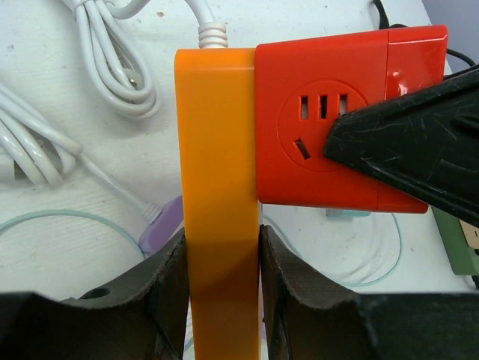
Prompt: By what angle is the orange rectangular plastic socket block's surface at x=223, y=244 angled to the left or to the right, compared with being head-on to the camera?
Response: 3° left

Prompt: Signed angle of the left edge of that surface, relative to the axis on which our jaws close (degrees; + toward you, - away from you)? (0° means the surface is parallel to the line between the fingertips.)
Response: 0

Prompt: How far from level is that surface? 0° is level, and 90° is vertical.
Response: 37°

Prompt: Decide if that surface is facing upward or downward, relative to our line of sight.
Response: down

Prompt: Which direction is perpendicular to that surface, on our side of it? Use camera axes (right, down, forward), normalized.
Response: x=0.00, y=0.21, z=-0.98

